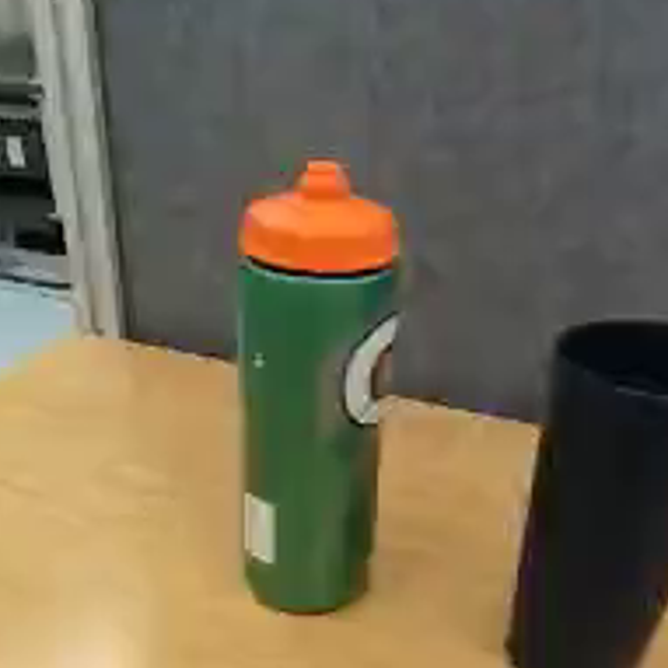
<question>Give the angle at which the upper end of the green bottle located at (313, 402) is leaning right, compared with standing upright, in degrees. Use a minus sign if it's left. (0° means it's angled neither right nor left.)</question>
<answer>0</answer>
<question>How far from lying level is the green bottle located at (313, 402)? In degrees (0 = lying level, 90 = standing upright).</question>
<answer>89°</answer>
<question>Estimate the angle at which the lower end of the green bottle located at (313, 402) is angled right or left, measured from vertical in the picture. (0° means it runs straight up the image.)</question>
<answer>2° left</answer>
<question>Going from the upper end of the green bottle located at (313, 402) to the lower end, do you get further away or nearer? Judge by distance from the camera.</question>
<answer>further away</answer>
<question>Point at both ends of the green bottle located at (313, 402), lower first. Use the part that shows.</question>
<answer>(307, 611) and (321, 162)</answer>
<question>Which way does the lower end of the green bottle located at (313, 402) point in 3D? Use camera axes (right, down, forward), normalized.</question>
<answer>(-0.04, 0.94, 0.33)</answer>
